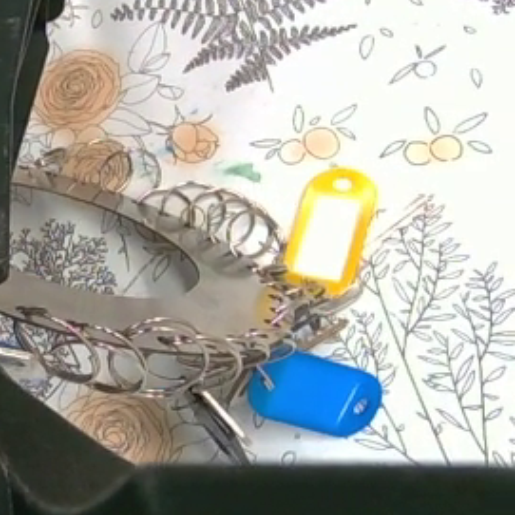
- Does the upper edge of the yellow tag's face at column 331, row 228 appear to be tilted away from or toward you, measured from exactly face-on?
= Away.
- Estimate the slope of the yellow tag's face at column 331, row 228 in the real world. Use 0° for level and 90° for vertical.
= 3°.
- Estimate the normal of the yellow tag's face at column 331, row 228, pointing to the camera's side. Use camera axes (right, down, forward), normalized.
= x=-0.02, y=-0.38, z=-0.93
